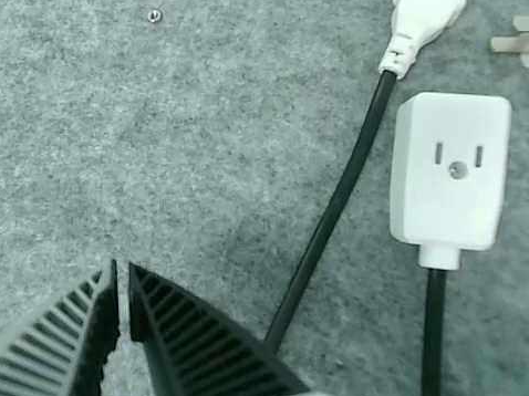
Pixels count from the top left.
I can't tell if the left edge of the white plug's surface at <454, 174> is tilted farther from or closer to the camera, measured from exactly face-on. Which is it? closer
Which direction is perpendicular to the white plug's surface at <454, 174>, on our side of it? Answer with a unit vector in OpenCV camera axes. x=0.07, y=0.02, z=-1.00
